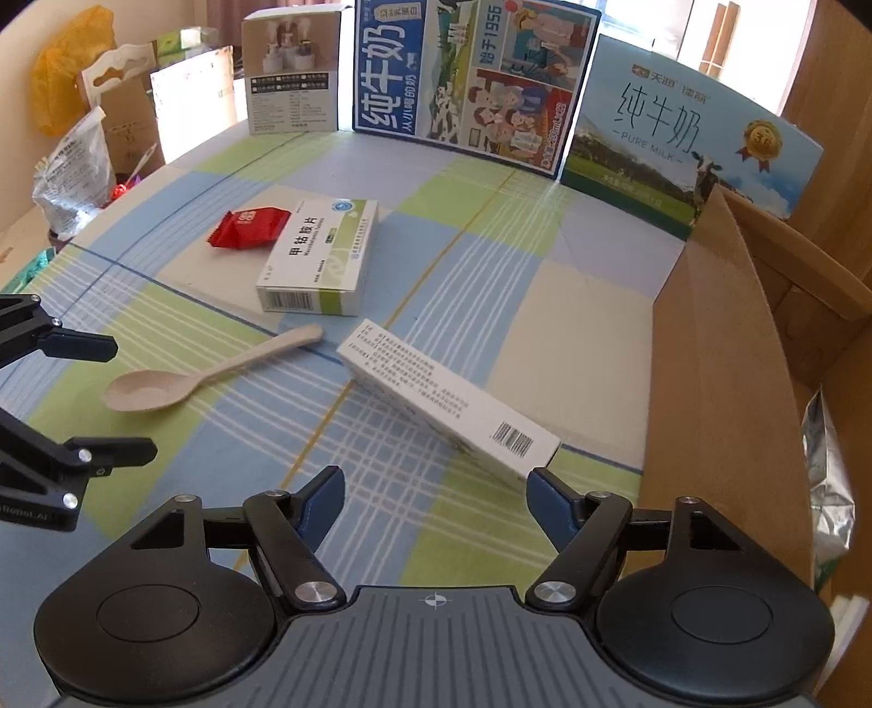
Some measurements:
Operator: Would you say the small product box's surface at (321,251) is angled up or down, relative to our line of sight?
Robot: Up
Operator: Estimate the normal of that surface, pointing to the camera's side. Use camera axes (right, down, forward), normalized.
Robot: [0.10, -0.62, -0.78]
